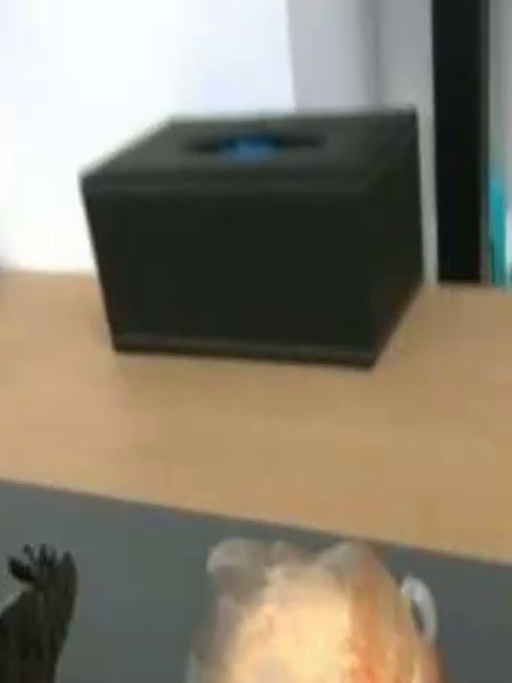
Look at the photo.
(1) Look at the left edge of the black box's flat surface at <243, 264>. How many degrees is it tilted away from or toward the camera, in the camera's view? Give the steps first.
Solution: Normal (right, down, forward): (-0.41, 0.39, -0.83)
Result: 26 deg away
